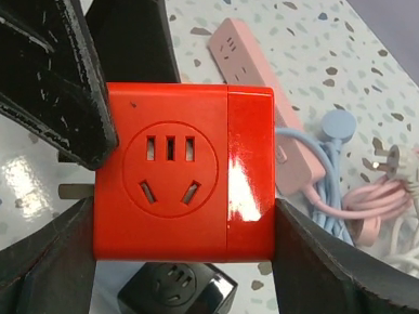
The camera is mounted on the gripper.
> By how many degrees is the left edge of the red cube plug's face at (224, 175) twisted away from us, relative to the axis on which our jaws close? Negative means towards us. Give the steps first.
Normal (right, down, forward): x=0.07, y=-0.11, z=-0.99
Line between the fingertips: x=1.00, y=0.00, z=0.05
Result: -2
